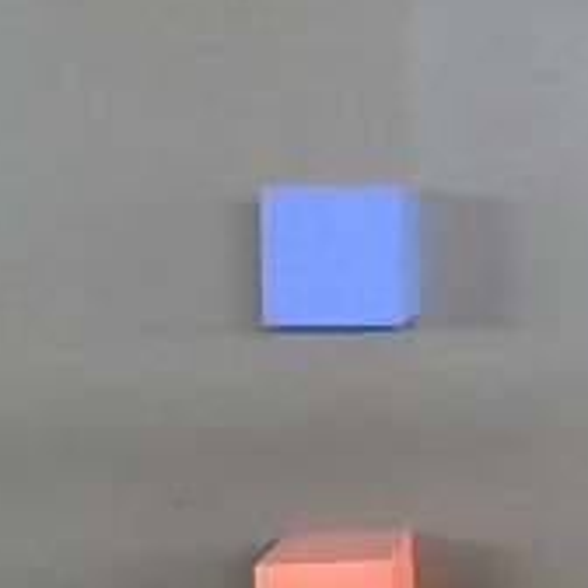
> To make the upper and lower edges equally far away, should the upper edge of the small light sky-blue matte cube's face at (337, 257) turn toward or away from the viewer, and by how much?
Turn it 5° away from the viewer.
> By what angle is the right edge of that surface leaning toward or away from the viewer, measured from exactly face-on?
12° toward.
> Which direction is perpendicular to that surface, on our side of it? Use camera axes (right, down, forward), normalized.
[-0.23, 0.11, -0.97]
